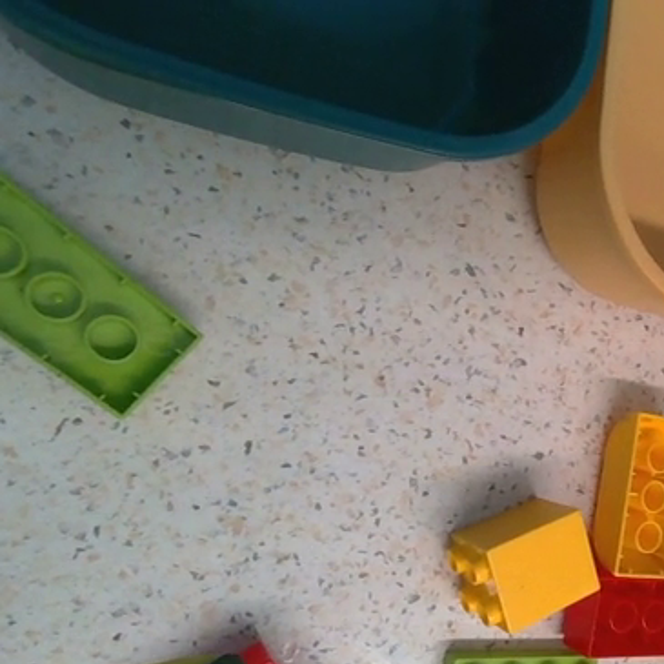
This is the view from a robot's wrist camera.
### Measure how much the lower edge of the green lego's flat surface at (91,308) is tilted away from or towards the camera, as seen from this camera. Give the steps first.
Normal (right, down, forward): [0.24, -0.10, -0.97]
Result: 7 degrees towards.

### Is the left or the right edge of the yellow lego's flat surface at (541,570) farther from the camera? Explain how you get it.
Normal (right, down, forward): [0.22, -0.08, -0.97]
Result: Right.

